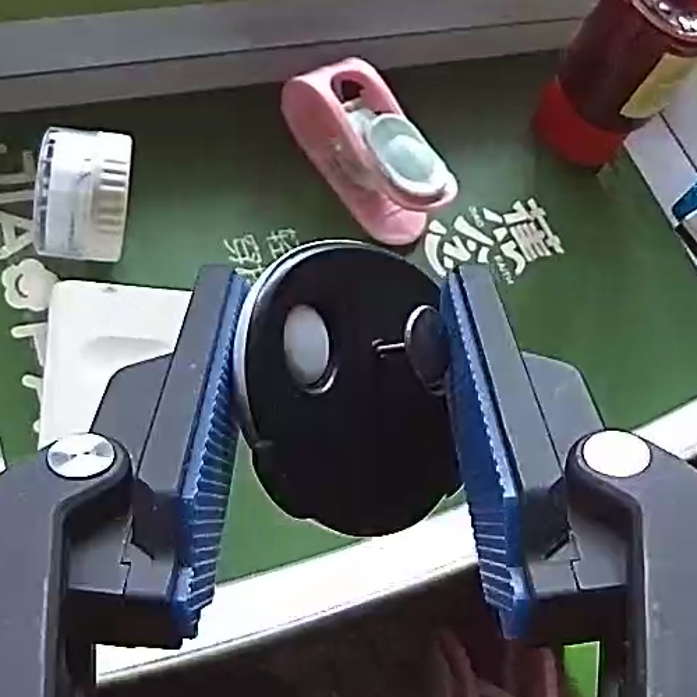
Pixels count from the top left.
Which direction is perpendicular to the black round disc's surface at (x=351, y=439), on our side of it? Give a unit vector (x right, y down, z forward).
(0.45, 0.16, -0.88)

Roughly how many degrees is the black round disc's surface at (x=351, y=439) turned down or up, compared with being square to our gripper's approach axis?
24 deg up.

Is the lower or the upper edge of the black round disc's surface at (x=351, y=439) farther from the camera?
The lower edge.

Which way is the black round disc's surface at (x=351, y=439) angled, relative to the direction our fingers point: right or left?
Right.

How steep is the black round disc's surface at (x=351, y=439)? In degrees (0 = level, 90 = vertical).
34 deg.

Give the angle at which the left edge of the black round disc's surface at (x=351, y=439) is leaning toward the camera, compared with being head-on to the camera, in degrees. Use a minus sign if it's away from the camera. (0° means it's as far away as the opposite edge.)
28

